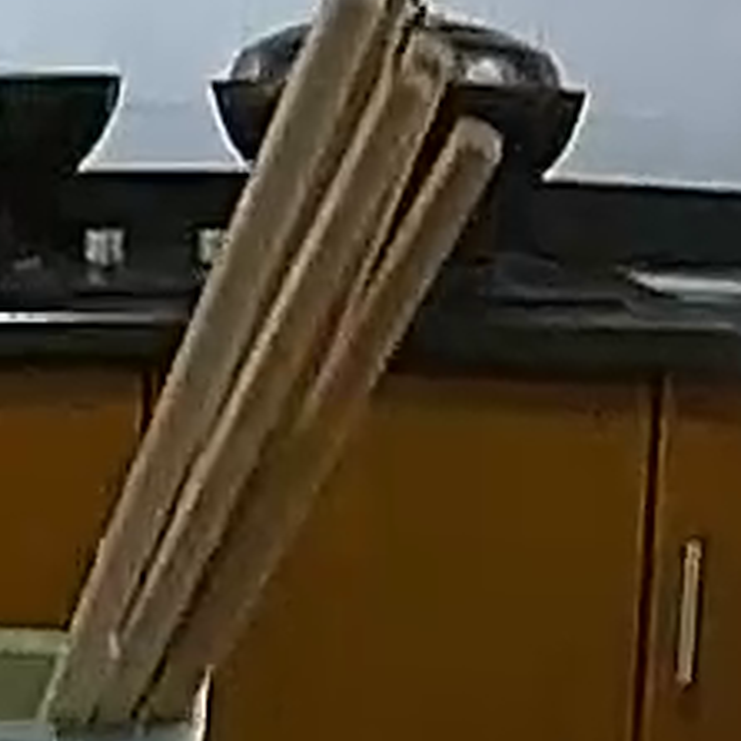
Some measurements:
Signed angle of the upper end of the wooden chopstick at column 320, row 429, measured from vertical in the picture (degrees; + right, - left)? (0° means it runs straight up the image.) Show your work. Ends: upper column 483, row 122; lower column 158, row 737
Result: 28
